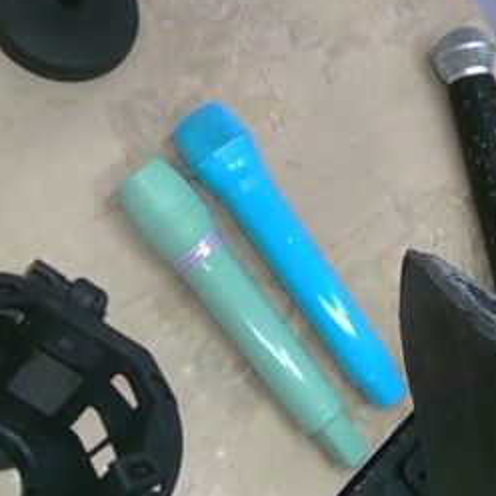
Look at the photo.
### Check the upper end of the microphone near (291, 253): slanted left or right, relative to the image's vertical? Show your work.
Ends: upper (194, 111); lower (395, 403)
Result: left

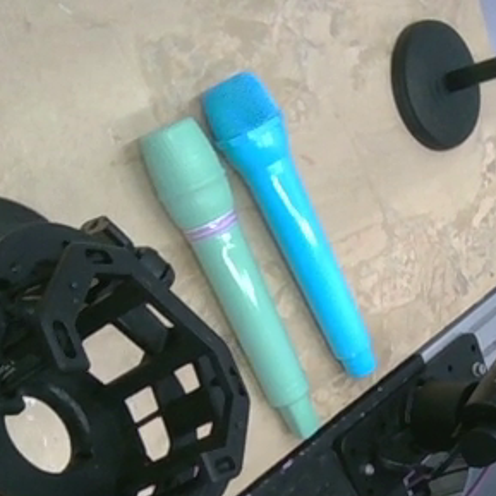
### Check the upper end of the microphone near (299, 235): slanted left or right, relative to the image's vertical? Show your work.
Ends: upper (225, 80); lower (365, 375)
Result: left

